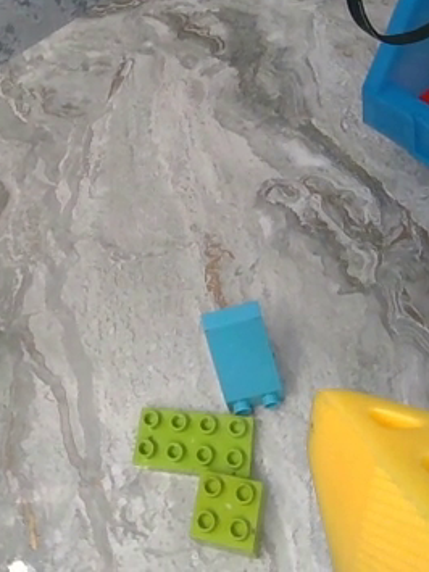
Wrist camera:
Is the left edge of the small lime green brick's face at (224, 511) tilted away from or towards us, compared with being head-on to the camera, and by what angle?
9° away from us
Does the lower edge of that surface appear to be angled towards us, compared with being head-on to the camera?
yes
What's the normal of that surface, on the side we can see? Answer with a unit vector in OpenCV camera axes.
[-0.18, -0.46, -0.87]
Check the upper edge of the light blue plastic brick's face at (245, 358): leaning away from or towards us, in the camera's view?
towards us
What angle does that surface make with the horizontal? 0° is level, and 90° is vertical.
47°
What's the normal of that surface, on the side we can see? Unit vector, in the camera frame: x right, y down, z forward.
[-0.02, 0.30, -0.95]
